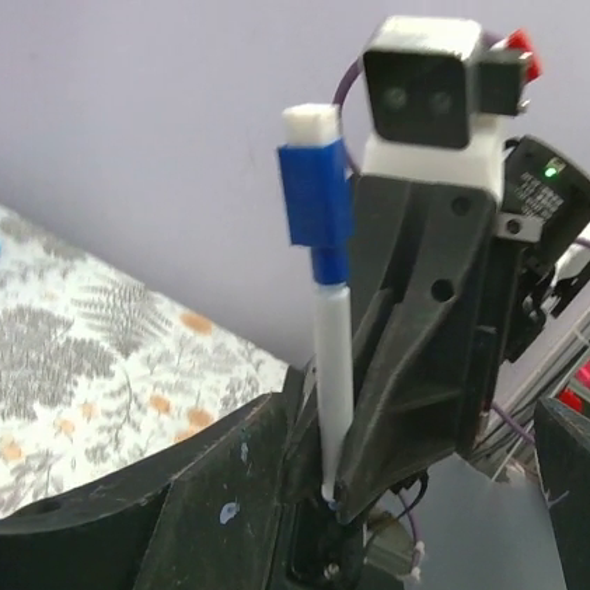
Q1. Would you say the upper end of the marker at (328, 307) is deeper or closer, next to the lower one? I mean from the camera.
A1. closer

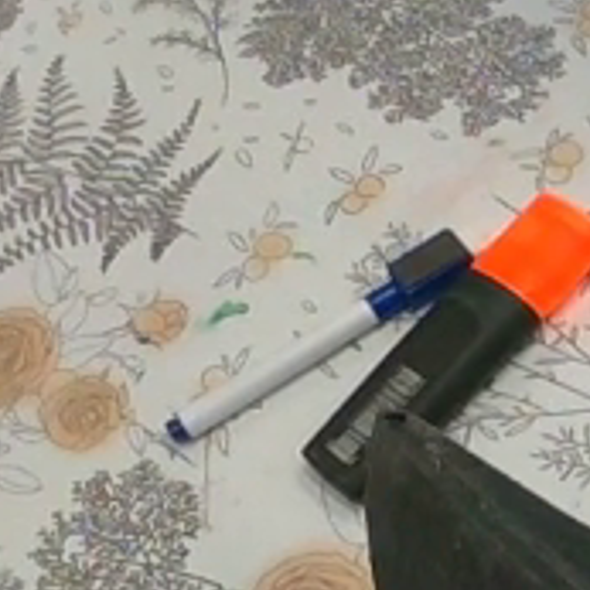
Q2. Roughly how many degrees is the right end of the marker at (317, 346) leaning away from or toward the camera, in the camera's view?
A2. away from the camera by 2°

